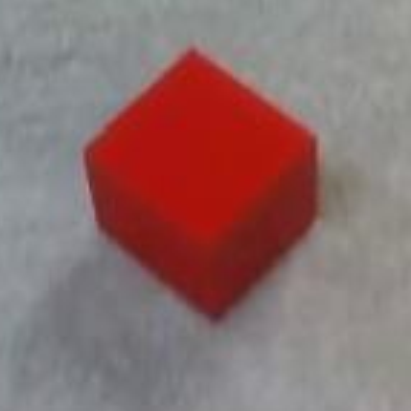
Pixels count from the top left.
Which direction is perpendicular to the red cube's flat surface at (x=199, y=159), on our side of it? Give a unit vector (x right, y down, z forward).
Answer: (-0.06, -0.45, -0.89)
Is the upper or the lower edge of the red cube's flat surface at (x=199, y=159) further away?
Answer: The upper edge
